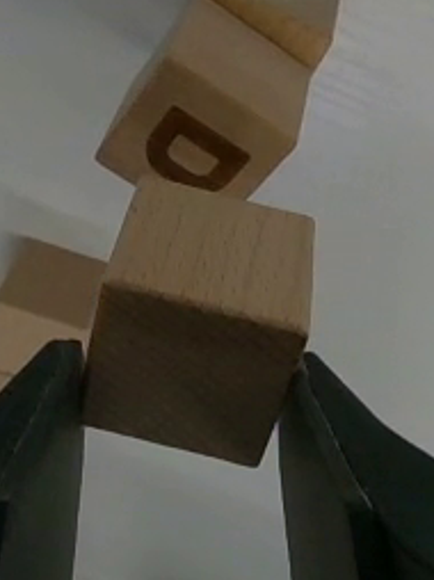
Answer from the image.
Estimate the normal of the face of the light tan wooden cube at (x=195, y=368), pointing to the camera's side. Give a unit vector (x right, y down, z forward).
(-0.10, 0.59, -0.80)
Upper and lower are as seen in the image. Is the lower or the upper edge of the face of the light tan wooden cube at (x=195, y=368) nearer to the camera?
the upper edge
